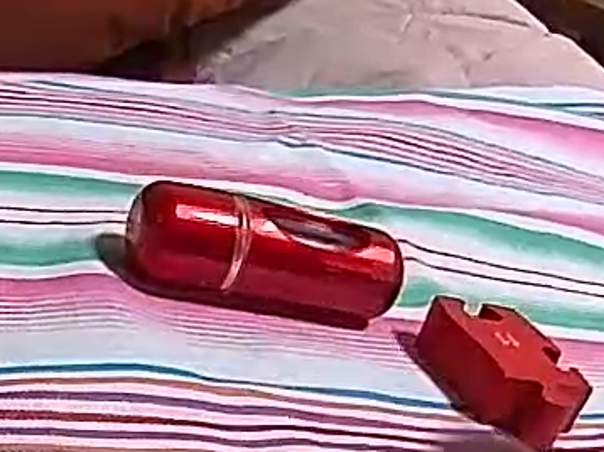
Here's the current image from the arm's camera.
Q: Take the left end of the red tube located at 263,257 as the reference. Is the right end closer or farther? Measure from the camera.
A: farther
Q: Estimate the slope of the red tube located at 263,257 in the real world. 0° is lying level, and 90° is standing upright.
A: 3 degrees
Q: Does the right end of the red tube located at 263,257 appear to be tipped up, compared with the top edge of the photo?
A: no
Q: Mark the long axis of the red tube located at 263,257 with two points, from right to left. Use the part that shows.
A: 400,287 and 125,230
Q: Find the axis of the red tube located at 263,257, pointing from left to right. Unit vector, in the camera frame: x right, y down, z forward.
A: [0.89, 0.19, 0.42]
